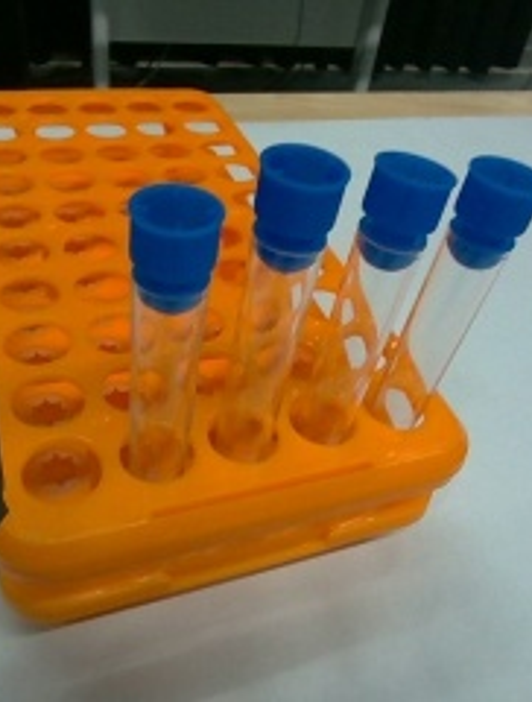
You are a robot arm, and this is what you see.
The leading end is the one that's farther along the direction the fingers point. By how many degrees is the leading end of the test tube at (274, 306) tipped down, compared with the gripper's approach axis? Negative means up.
62

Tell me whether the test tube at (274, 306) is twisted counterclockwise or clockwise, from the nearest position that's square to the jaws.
clockwise

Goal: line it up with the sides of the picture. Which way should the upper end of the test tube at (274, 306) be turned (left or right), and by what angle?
turn it 13° left

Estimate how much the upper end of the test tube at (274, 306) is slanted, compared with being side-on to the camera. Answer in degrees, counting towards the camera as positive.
44

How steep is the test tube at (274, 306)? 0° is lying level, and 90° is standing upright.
87°

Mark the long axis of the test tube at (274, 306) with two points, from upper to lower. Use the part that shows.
(310, 146) and (240, 461)

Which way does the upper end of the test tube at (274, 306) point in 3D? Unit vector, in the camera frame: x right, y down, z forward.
(0.15, -0.69, -0.71)

